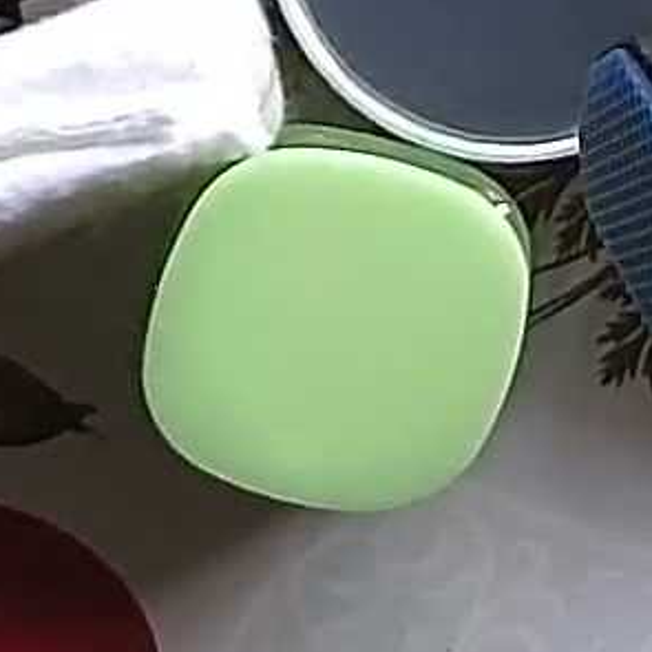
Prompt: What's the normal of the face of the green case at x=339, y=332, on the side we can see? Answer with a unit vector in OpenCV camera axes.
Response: (-0.01, 0.10, -1.00)

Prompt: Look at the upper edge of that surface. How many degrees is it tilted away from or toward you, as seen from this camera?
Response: Toward by 6 deg.

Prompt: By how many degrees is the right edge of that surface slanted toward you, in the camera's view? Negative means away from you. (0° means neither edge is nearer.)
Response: 0

